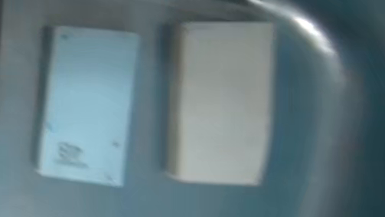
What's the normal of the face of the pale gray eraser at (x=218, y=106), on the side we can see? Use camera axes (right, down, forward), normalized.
x=0.41, y=0.11, z=-0.91
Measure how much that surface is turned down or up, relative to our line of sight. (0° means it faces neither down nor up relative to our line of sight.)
6 degrees down.
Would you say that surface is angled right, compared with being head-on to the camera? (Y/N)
Y
